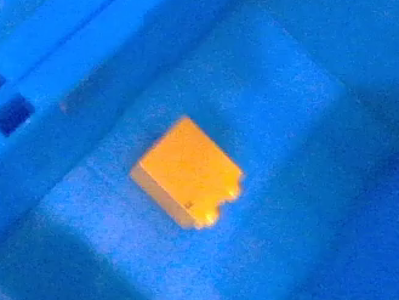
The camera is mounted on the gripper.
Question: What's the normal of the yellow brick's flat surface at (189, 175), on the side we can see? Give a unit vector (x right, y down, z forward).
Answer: x=0.25, y=-0.19, z=-0.95

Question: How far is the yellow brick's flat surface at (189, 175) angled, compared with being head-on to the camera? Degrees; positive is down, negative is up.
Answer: -8

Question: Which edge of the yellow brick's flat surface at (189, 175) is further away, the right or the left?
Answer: The right edge.

